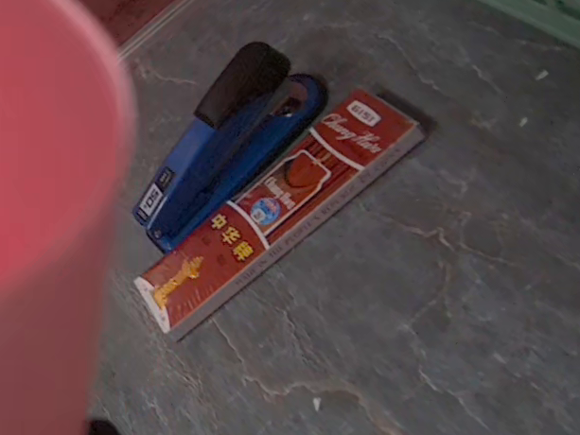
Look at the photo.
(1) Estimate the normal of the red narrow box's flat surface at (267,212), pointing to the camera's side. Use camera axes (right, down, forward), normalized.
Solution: [-0.40, -0.45, -0.80]
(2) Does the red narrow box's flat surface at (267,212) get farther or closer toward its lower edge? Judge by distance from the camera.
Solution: Closer
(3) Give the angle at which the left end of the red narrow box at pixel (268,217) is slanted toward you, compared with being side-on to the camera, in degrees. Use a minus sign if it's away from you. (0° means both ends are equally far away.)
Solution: 0
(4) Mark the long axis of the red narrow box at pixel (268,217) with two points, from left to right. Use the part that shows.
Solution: (153,317) and (396,106)
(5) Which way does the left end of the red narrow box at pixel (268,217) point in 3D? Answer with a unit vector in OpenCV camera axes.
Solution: [-0.74, 0.68, -0.02]
